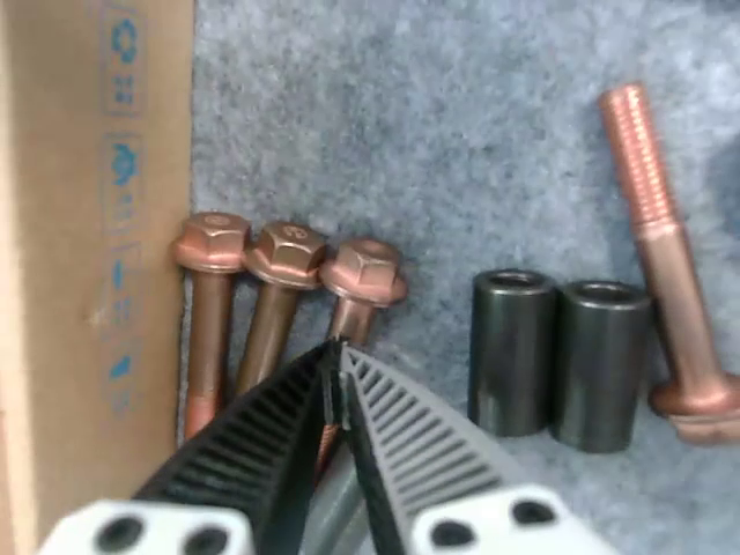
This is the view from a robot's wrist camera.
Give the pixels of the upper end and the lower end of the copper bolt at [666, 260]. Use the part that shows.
[620, 87] and [713, 443]

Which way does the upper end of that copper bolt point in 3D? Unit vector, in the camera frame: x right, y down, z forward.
(-0.31, -0.95, -0.11)

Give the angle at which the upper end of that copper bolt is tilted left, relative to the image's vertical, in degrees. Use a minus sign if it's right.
15

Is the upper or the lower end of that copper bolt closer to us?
The upper end

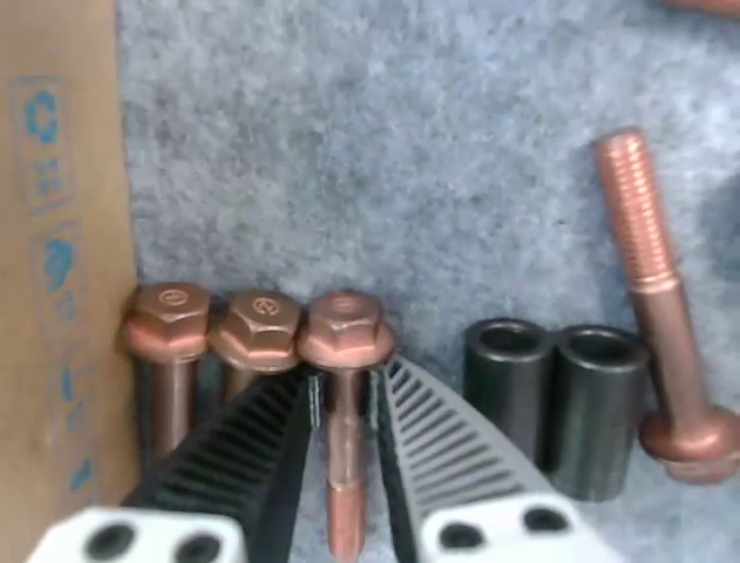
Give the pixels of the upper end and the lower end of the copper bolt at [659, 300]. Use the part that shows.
[617, 131] and [702, 483]

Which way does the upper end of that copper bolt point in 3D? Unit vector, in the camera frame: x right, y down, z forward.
(-0.36, -0.89, -0.27)

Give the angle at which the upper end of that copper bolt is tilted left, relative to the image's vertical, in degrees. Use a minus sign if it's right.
14

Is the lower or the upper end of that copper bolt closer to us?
The upper end

